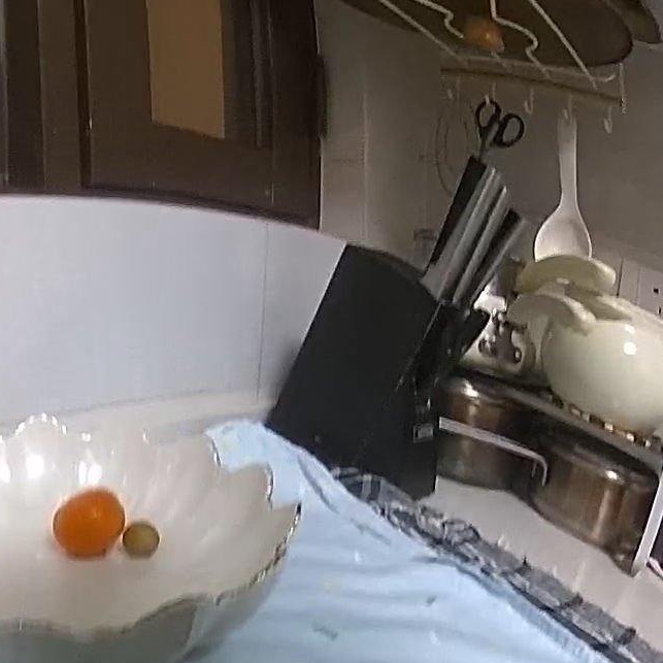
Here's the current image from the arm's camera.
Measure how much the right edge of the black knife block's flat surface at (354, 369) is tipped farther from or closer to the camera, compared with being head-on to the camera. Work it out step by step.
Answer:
Normal (right, down, forward): (-0.55, 0.02, -0.84)
Result: 31° closer.
